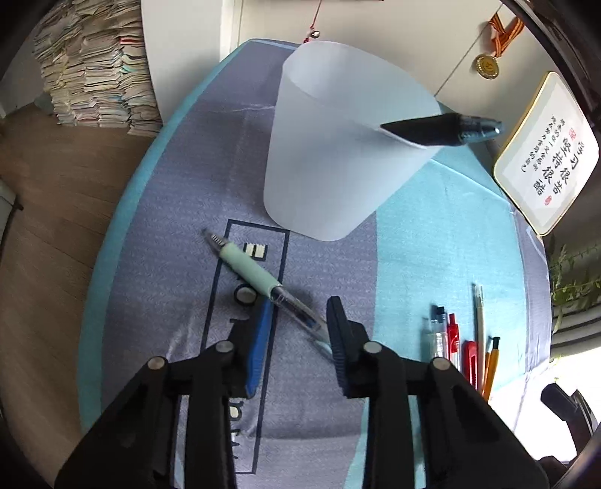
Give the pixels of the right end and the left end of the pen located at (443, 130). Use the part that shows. (504, 132) and (381, 133)
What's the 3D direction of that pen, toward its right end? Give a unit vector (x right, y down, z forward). (0.71, 0.14, -0.69)
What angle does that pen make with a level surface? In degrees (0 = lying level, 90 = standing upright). 48 degrees
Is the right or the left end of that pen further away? left
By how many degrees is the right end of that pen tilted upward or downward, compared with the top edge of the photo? 0 degrees
